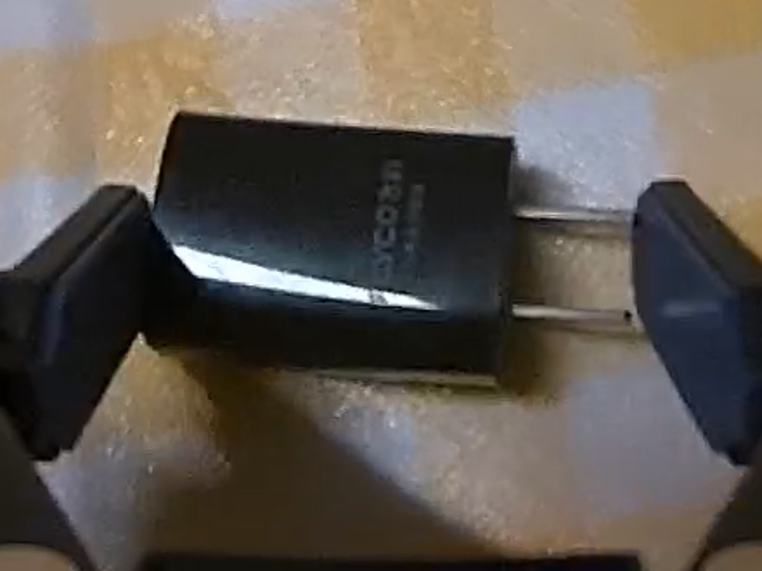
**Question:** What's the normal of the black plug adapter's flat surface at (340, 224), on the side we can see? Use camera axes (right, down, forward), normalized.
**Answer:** (-0.10, -0.34, -0.93)

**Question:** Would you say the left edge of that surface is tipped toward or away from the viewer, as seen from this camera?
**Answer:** away

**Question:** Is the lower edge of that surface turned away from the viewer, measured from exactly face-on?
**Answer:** no

